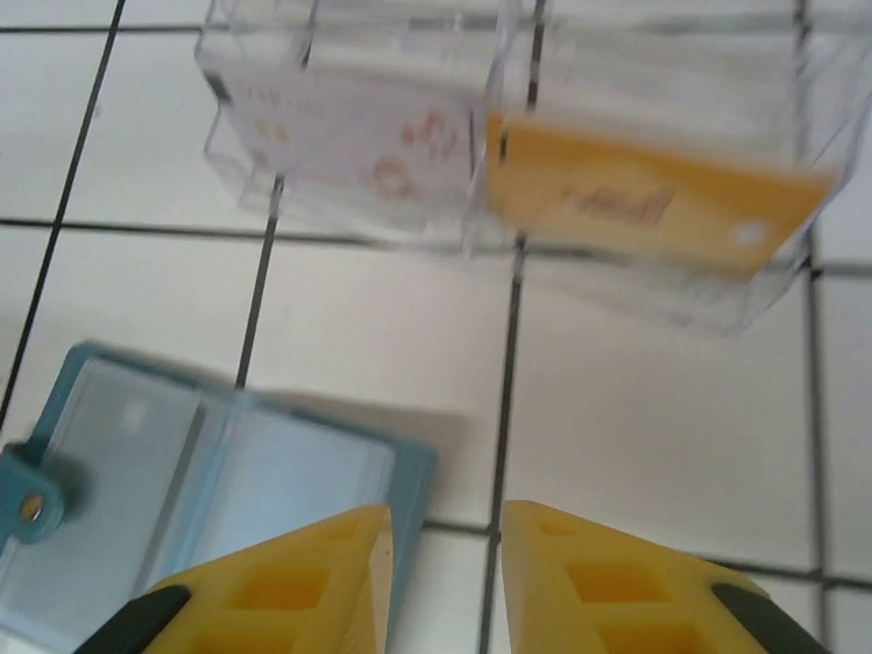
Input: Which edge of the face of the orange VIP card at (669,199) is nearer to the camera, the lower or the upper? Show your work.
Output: Normal (right, down, forward): [-0.35, 0.85, -0.39]
Result: upper
